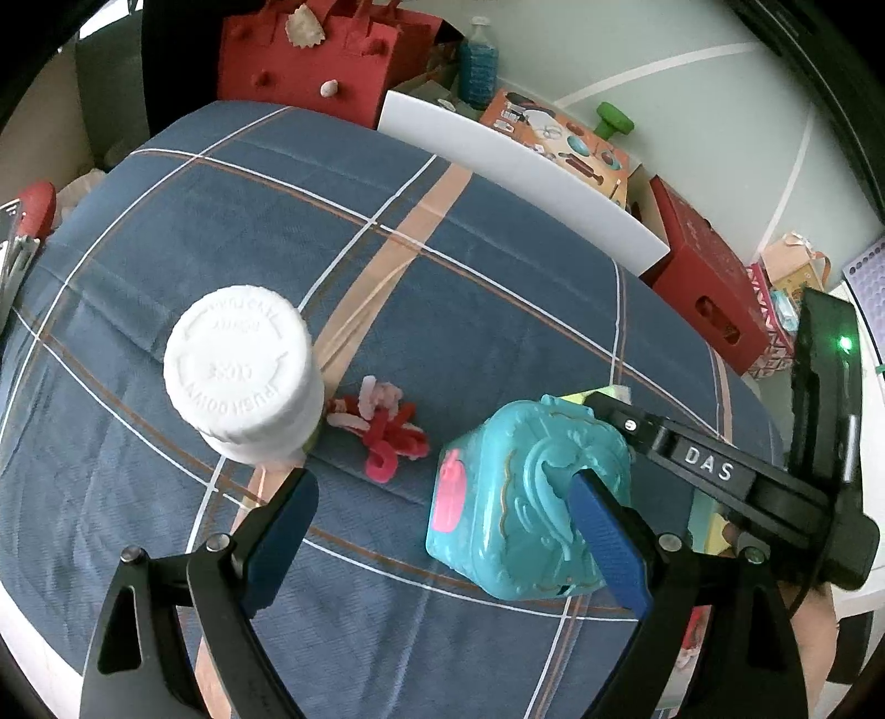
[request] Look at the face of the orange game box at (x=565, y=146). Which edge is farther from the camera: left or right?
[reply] right
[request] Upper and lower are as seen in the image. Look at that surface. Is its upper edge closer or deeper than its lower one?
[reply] deeper
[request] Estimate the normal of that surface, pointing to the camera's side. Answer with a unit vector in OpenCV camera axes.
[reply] (0.18, -0.16, -0.97)
